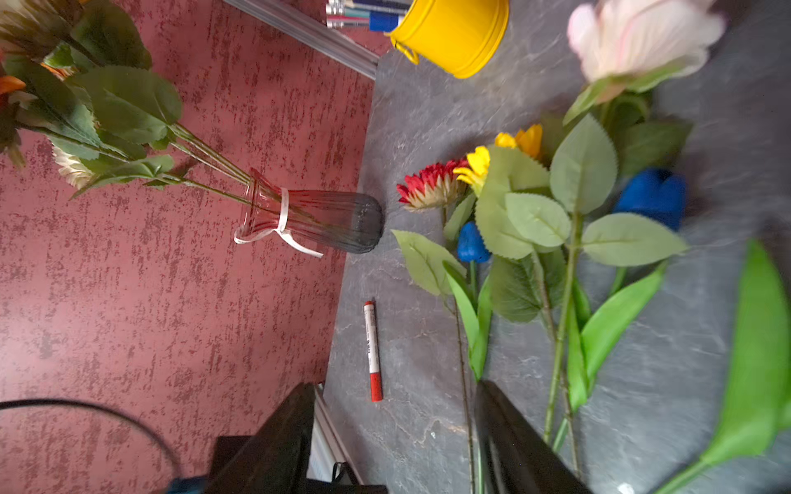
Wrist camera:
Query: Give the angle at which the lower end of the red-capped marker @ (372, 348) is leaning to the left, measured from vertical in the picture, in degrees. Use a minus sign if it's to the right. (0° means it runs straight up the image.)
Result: -5
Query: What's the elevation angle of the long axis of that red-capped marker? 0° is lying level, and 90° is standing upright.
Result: 1°
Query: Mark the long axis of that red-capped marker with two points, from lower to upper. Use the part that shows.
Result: (377, 401) and (368, 301)
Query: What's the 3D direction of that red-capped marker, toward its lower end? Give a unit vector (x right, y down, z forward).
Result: x=0.13, y=0.91, z=-0.39
